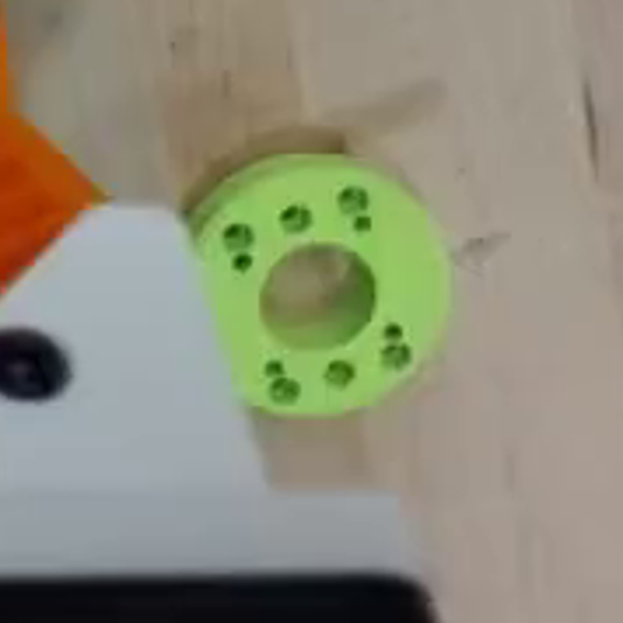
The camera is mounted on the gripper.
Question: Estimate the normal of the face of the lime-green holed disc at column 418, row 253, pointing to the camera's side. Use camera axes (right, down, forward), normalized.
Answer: [0.32, 0.42, -0.85]

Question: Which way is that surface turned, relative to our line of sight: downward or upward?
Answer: down

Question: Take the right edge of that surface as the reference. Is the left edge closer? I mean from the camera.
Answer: yep

